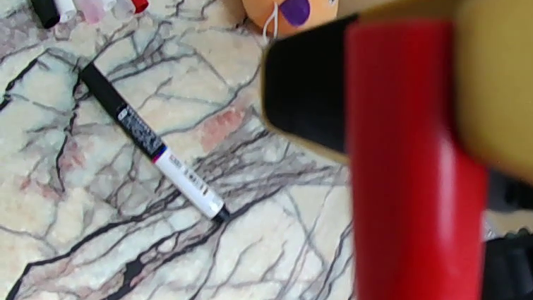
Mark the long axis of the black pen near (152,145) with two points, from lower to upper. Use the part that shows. (227,220) and (83,67)
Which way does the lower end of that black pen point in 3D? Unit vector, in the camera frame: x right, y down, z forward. (0.69, 0.70, 0.18)
